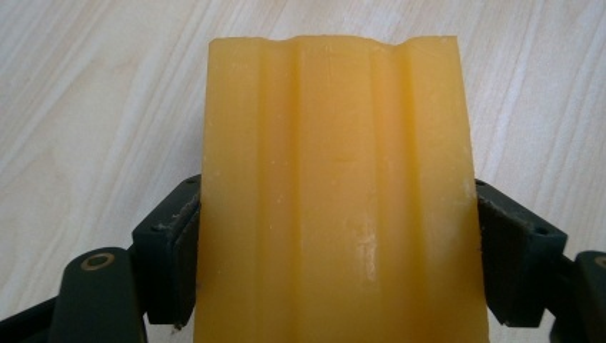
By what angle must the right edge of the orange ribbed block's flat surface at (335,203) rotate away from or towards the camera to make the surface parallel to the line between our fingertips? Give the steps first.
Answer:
Normal (right, down, forward): (-0.01, -0.17, -0.99)
Line between the fingertips: (1.00, 0.01, 0.00)
Result: 0°
